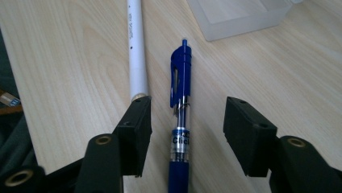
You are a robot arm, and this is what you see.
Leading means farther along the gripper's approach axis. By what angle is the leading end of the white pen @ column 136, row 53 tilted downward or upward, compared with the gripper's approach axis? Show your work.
Ends: upper column 133, row 0; lower column 139, row 99
Axis, lower to upper (right, down, forward): [-0.13, -0.90, 0.41]
Fingers: [-0.01, -0.31, 0.95]
Result: Up by 48°
